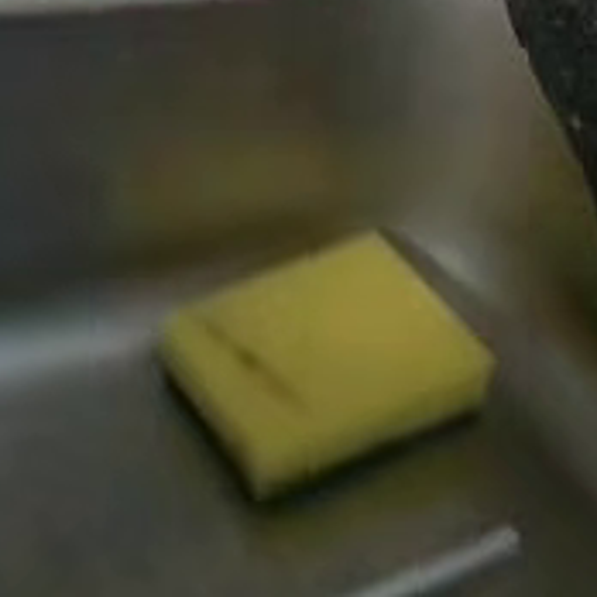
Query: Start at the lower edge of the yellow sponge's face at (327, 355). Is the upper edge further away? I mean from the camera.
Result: yes
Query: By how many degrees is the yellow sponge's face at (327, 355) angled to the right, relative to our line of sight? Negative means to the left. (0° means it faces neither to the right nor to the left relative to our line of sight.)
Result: 11
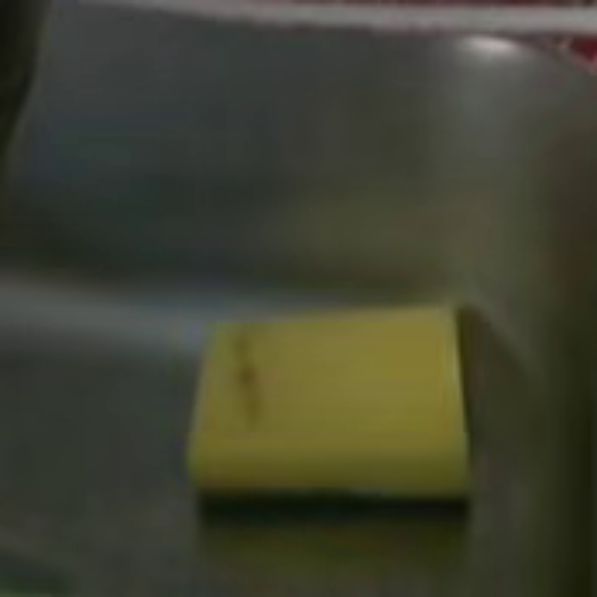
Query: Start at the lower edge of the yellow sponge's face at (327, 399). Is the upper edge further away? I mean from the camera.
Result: yes
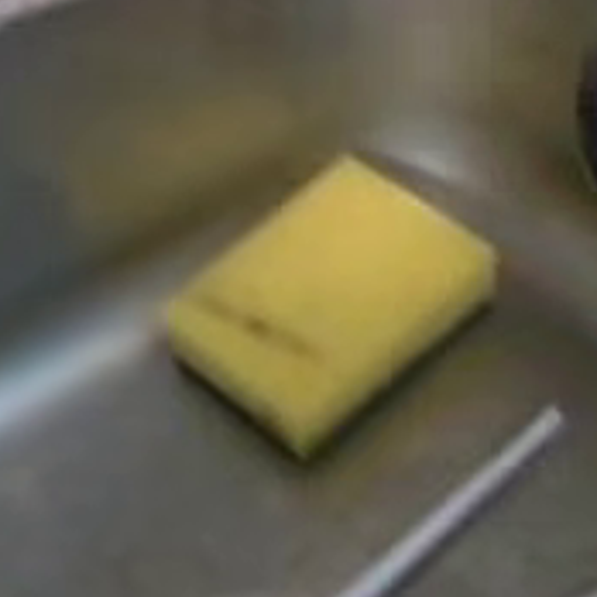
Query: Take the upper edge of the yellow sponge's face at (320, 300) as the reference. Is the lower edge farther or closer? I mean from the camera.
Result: closer
